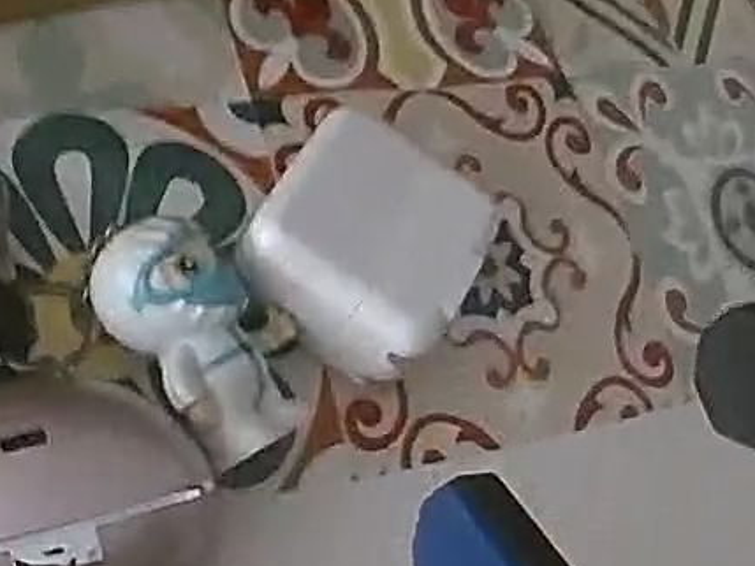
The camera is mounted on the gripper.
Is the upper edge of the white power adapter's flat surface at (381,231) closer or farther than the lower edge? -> Farther.
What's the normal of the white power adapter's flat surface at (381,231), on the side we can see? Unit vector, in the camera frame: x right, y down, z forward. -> [0.35, -0.43, -0.84]
